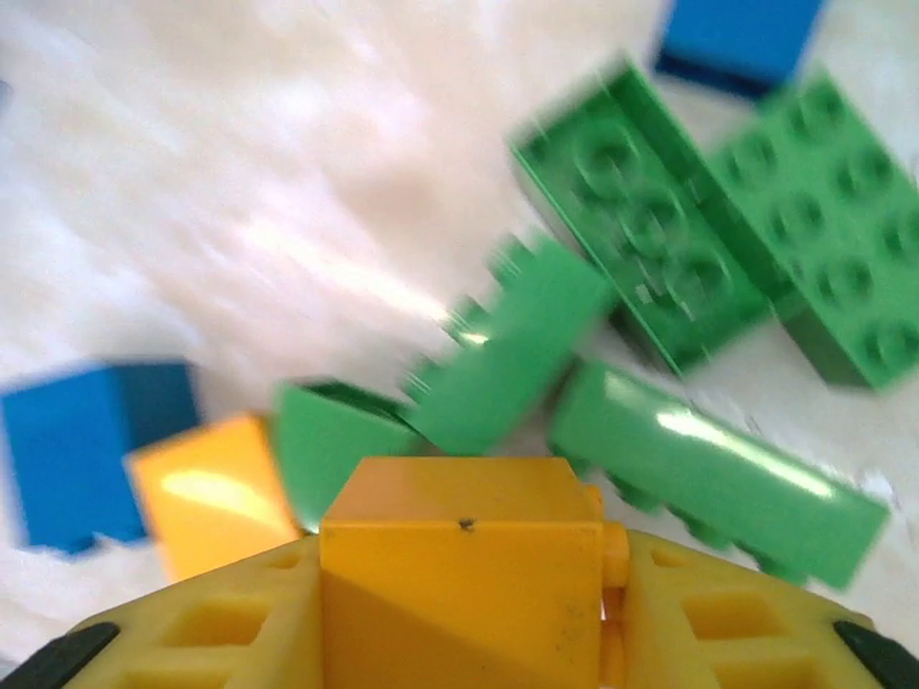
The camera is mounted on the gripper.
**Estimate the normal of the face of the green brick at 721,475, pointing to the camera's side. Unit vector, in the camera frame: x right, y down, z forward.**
(-0.14, -0.04, -0.99)

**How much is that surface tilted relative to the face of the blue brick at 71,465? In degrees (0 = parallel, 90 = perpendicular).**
3 deg.

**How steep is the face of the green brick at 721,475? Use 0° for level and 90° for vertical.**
2 deg.

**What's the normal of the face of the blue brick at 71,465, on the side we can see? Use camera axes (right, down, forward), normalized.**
(-0.10, -0.03, -0.99)

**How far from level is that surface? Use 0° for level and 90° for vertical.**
2 deg.

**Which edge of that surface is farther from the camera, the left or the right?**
Left.

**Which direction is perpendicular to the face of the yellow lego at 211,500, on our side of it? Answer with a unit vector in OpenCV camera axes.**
(-0.13, -0.04, -0.99)

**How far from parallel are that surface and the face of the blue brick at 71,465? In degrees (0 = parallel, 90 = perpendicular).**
2 deg.

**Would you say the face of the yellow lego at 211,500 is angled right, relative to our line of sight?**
No.

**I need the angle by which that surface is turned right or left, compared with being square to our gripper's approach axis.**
8 deg left.

